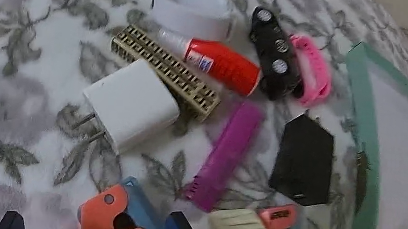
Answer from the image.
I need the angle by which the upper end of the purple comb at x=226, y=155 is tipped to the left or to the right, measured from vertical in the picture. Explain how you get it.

Ends: upper x=254, y=103; lower x=195, y=206
Result: 30° to the right

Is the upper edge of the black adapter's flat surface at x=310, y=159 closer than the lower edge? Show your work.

Normal (right, down, forward): (0.36, -0.39, -0.85)
Result: no

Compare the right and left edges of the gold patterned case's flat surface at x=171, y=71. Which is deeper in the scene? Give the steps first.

Normal (right, down, forward): (0.35, -0.36, -0.86)
Result: the right edge

